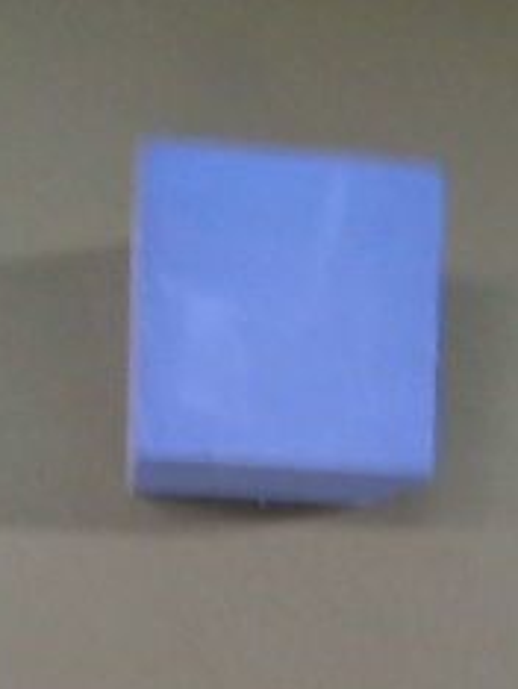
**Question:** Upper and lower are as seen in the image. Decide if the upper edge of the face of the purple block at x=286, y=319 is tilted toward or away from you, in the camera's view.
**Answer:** Away from me.

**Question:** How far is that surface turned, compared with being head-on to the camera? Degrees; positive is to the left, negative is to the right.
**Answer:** -9

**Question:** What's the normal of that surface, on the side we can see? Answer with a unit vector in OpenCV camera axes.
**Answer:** [0.13, -0.22, -0.97]

